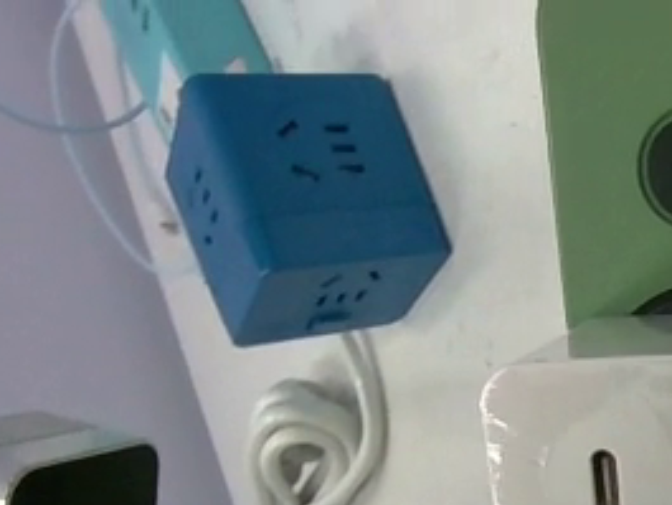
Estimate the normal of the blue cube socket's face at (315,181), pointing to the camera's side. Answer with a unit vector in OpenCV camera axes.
(0.21, -0.41, -0.89)
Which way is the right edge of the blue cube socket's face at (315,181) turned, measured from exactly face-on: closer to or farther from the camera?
farther
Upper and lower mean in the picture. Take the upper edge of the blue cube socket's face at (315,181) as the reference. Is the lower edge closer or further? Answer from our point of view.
closer
